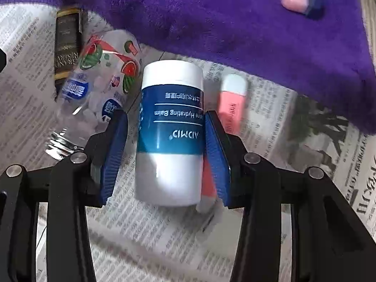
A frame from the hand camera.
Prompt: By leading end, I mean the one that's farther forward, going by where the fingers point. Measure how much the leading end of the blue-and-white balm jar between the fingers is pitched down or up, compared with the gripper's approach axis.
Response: Up by 52 degrees

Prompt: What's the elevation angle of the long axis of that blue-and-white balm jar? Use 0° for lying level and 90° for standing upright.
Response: 1 degree

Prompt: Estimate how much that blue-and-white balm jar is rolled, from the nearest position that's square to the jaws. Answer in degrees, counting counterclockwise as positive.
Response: -4

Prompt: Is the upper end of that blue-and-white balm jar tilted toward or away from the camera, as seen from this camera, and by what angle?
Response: Away by 5 degrees

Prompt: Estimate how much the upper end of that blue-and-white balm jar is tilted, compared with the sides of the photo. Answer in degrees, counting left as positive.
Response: -3

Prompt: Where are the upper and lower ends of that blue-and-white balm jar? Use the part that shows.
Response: (174, 60) and (166, 206)

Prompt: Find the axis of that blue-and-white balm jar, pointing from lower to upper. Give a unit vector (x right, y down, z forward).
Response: [0.03, -1.00, 0.04]

